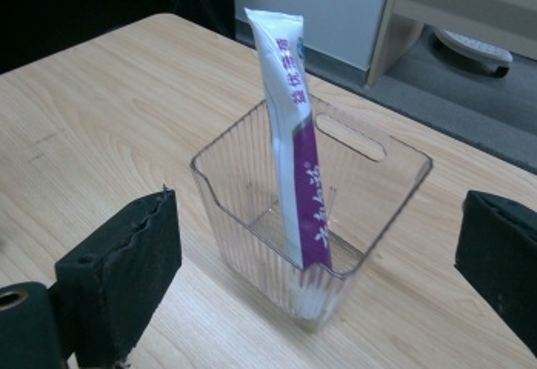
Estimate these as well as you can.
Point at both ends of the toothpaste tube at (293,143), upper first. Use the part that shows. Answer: (274,5) and (310,269)
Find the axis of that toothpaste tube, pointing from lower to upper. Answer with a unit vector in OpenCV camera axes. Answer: x=-0.15, y=-0.97, z=-0.18
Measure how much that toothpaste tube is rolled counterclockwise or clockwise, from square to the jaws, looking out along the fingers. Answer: CCW by 8 degrees
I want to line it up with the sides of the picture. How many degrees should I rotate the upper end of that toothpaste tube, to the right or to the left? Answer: turn it right by 8 degrees
